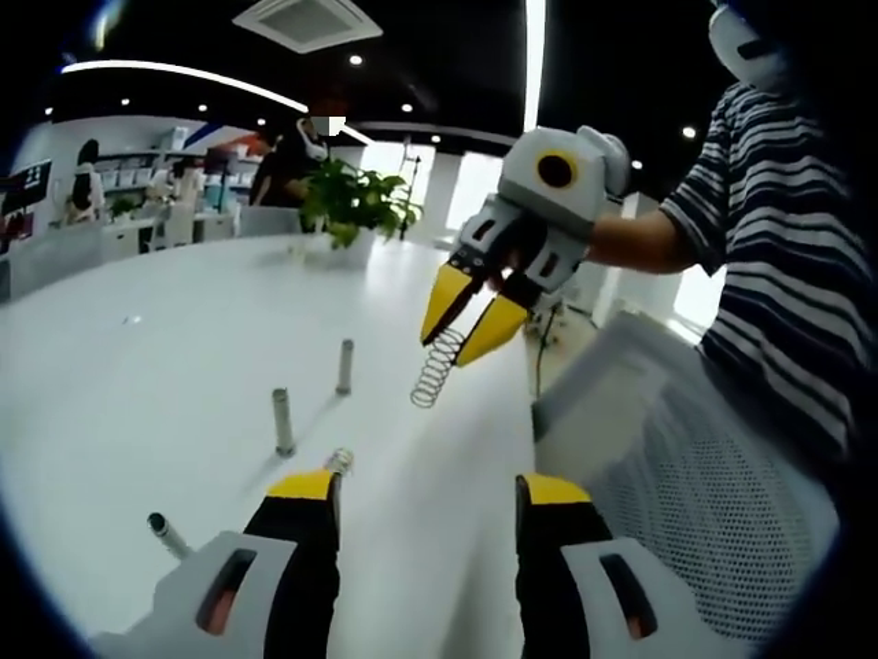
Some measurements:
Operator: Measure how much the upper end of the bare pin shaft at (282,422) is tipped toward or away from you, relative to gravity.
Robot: toward by 1°
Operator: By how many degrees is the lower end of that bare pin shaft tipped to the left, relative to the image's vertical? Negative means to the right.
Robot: -6
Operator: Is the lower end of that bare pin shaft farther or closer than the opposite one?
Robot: farther
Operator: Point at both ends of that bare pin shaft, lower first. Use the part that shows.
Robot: (287,456) and (279,389)
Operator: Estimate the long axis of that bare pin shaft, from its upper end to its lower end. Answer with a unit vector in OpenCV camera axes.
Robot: (-0.23, 0.90, 0.36)
